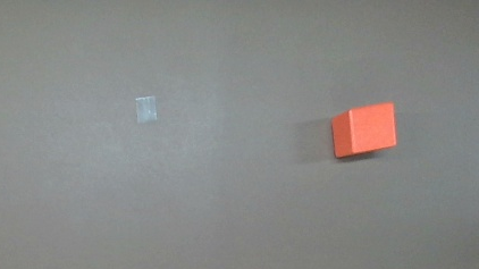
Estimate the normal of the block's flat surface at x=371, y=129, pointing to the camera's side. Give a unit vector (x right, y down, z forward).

x=0.18, y=-0.15, z=-0.97

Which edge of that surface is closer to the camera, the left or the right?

Left.

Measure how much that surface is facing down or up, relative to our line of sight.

Up by 9 degrees.

